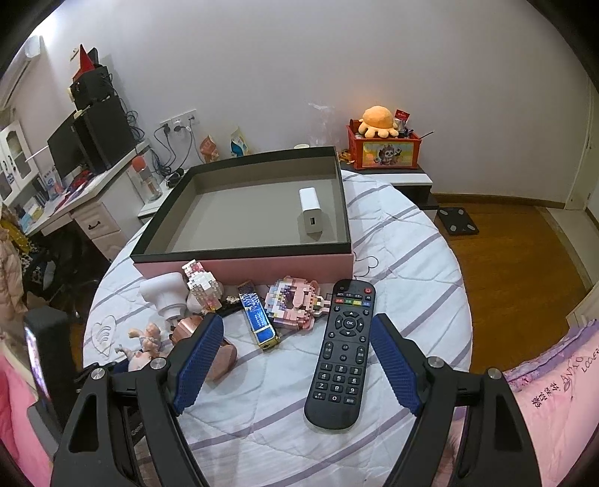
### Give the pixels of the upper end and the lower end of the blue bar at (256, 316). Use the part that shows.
(243, 284) and (270, 348)

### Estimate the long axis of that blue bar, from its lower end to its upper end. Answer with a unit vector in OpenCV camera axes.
(-0.43, -0.59, 0.68)

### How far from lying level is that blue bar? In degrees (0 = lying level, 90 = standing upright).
1 degree

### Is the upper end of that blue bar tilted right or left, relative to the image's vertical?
Left

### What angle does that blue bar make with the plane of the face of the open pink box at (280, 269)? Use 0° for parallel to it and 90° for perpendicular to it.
61 degrees

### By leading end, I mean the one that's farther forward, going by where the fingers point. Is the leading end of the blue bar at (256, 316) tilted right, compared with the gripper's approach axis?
No

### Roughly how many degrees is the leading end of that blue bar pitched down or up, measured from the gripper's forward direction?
Up by 29 degrees

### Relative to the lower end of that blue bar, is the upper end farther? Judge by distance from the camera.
Yes

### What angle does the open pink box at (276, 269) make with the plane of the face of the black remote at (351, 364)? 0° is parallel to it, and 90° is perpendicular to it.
2 degrees

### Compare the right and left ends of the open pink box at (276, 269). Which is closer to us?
Right

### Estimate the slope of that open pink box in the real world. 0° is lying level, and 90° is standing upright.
0 degrees

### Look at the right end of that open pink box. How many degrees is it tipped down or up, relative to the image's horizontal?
Up by 2 degrees

